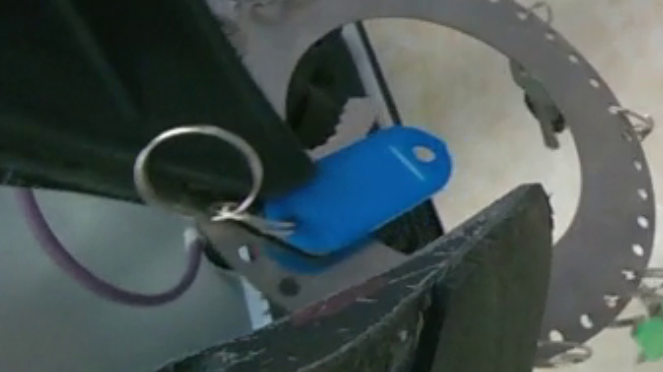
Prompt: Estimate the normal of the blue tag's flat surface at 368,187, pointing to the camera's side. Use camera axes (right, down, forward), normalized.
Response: x=0.21, y=-0.53, z=-0.82

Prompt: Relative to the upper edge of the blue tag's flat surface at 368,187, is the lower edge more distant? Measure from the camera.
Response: Nope

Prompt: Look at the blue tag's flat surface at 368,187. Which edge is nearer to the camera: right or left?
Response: Left

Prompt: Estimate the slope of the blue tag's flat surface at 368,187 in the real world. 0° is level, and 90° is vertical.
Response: 50°

